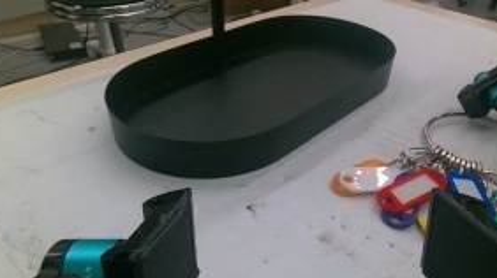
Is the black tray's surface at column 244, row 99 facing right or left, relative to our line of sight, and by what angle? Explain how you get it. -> Normal (right, down, forward): (0.01, -0.83, -0.56)
Result: 0°
